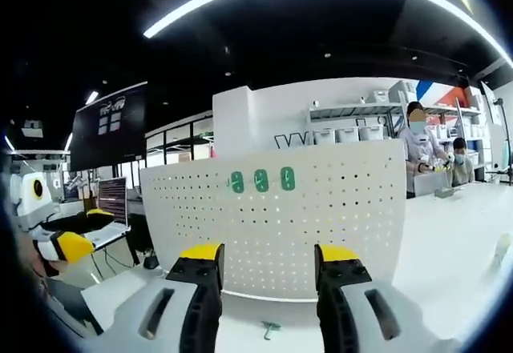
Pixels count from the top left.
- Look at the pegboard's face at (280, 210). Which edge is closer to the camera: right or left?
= right
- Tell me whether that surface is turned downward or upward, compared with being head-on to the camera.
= down
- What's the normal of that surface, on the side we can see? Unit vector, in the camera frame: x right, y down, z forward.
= (-0.32, 0.09, -0.94)
